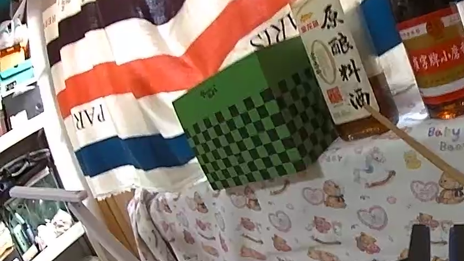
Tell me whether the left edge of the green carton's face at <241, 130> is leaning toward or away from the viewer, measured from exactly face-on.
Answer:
Away from the viewer
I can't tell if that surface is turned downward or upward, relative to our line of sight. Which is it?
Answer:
Downward
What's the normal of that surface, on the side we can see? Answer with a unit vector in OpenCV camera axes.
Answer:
[-0.64, 0.41, -0.65]
